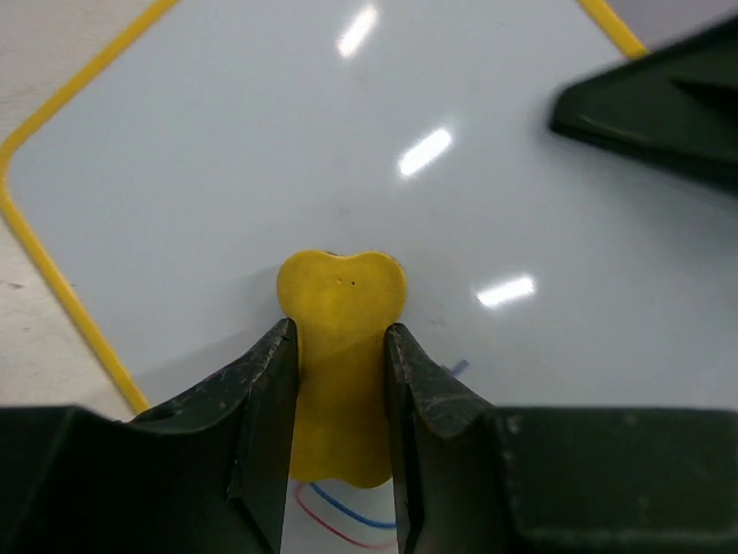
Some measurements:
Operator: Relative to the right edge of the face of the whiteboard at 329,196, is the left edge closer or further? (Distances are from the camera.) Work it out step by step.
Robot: Normal (right, down, forward): (-0.20, 0.05, -0.98)
Result: Further
